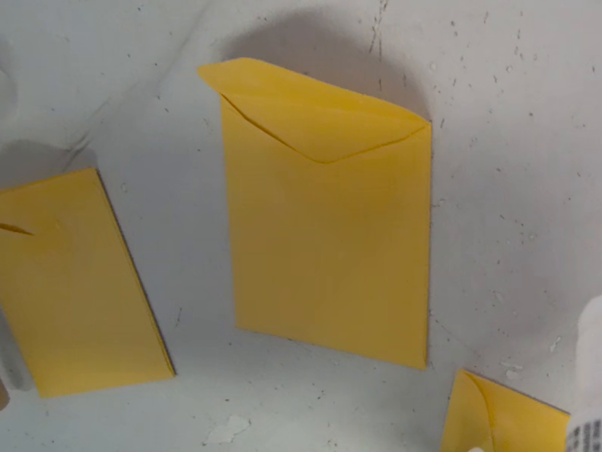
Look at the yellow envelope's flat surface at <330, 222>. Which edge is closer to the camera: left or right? The right edge
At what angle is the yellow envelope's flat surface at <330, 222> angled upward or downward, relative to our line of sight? 11° downward
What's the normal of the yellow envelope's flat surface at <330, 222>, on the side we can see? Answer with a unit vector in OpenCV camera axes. [-0.67, 0.15, -0.72]
